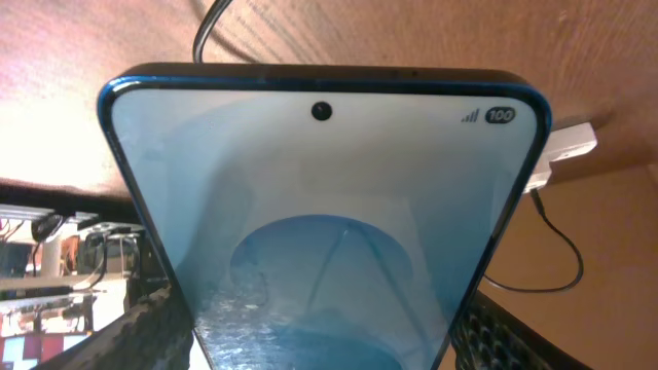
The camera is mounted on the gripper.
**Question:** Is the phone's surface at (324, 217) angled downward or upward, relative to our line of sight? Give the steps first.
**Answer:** Normal (right, down, forward): x=-0.03, y=0.55, z=-0.83
Result: downward

